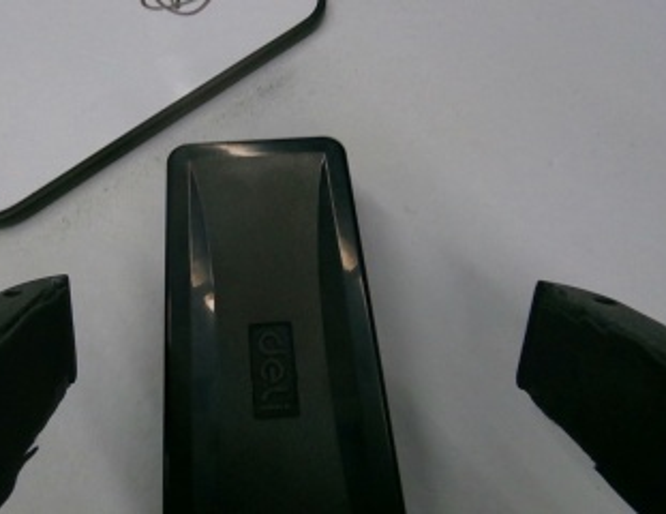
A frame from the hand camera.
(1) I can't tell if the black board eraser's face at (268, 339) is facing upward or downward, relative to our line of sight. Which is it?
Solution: up
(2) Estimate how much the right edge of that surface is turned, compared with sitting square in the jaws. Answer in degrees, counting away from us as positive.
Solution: -2
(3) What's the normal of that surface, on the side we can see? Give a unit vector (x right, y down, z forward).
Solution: x=0.14, y=-0.38, z=-0.91
